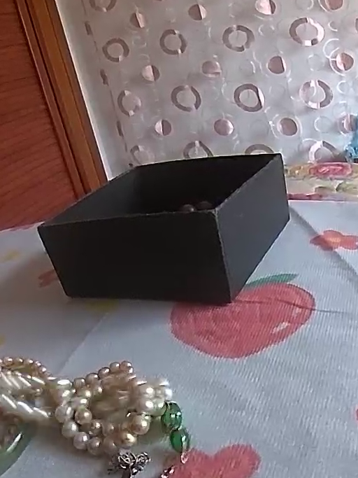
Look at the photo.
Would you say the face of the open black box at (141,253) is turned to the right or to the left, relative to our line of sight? Left.
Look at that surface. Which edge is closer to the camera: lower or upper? Upper.
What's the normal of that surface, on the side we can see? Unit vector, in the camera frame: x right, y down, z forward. x=-0.44, y=0.43, z=-0.79
